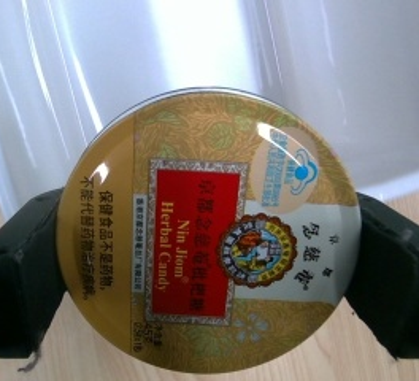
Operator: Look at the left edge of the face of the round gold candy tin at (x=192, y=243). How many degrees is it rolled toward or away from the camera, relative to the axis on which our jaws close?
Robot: 0°
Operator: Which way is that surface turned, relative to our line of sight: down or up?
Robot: down
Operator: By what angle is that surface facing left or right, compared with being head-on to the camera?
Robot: right by 4°
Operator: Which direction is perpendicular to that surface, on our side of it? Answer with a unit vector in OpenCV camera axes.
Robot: (0.11, 0.23, -0.97)
